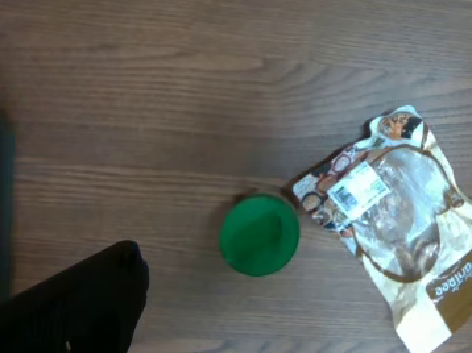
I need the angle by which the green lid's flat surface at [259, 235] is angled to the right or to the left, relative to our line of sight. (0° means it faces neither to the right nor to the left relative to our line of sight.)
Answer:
left by 4 degrees
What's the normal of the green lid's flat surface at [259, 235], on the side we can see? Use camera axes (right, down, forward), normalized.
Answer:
[-0.13, 0.06, -0.99]
